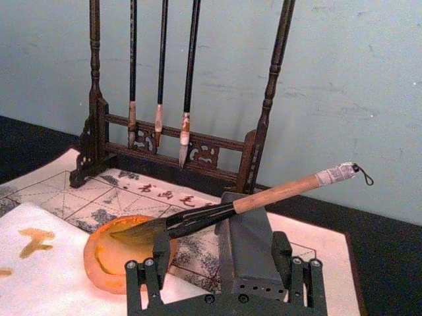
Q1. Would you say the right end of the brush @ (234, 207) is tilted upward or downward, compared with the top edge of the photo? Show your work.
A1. Ends: right (360, 168); left (112, 243)
Result: up

